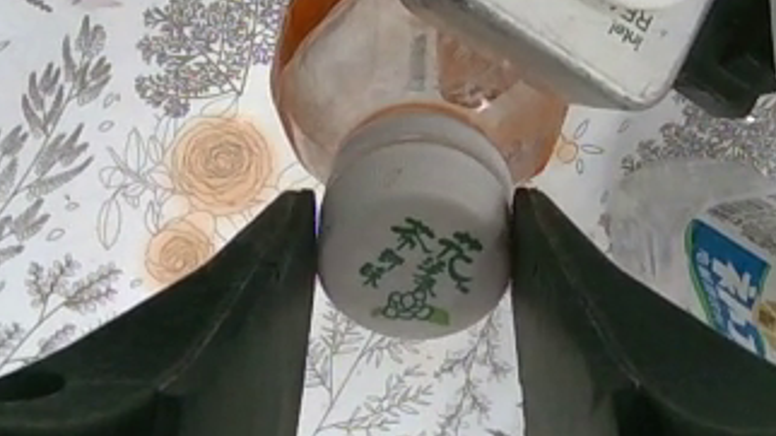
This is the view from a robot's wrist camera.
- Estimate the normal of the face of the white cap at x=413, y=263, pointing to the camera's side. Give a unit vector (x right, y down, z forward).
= [-0.02, 0.49, -0.87]
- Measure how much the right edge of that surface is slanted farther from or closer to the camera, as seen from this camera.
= 0°
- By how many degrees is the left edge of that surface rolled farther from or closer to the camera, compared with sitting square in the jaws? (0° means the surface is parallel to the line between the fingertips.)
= closer to the camera by 1°
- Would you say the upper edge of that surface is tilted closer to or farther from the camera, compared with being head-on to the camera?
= closer to the camera
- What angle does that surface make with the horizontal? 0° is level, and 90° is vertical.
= 16°
